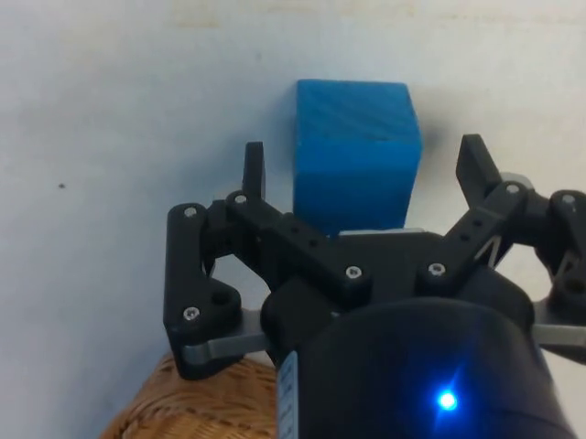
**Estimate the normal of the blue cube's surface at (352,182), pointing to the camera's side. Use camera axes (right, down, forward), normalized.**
(-0.01, 0.60, -0.80)

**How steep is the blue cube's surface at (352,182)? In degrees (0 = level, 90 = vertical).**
3 degrees

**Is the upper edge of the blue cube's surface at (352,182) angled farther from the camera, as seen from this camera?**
No

